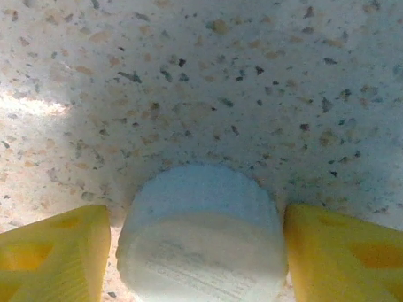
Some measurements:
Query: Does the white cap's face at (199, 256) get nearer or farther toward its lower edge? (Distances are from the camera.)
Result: farther
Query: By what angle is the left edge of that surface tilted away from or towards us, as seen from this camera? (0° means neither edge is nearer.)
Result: 3 degrees away
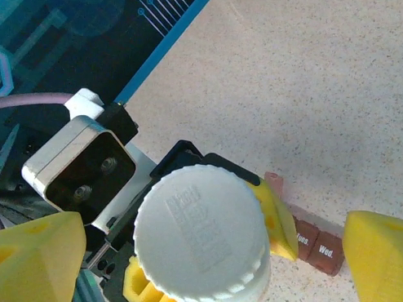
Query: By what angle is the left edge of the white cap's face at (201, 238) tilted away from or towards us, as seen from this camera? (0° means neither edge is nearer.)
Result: 4 degrees away
